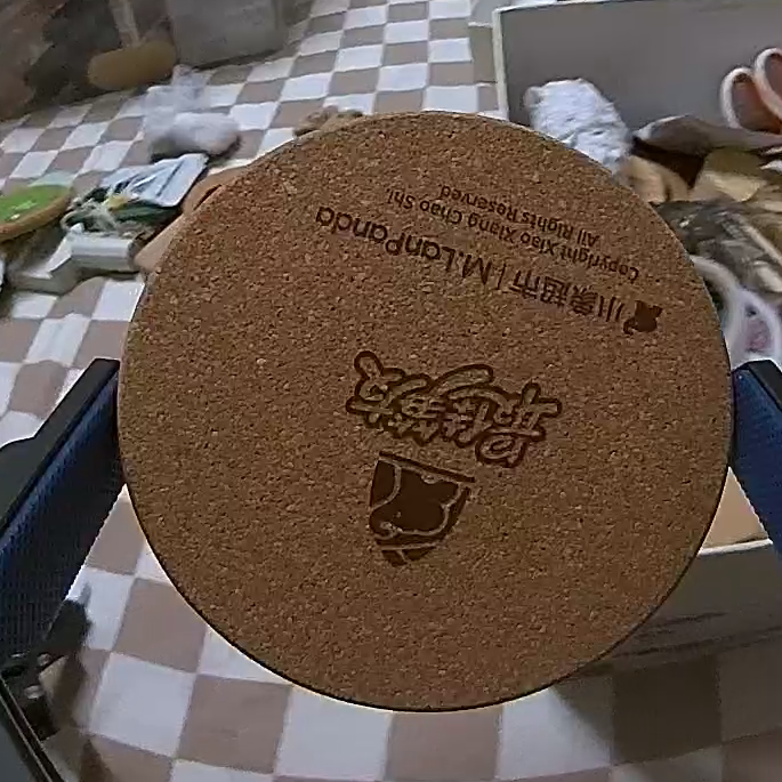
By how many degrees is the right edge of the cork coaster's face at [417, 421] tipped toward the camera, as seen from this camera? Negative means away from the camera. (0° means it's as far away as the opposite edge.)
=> -2
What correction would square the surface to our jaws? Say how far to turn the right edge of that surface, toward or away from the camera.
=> Turn it 3 degrees toward the camera.
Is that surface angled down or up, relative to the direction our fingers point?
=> Up.
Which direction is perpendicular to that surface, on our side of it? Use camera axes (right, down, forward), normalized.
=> x=0.00, y=-0.02, z=-1.00
